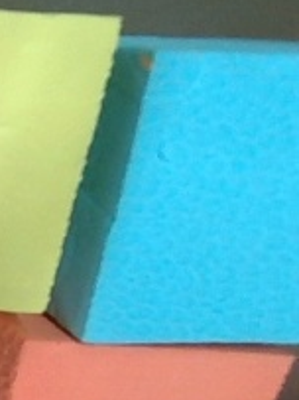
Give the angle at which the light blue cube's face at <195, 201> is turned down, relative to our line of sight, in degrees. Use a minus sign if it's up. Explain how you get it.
Normal (right, down, forward): (0.47, 0.29, -0.83)
Result: 20
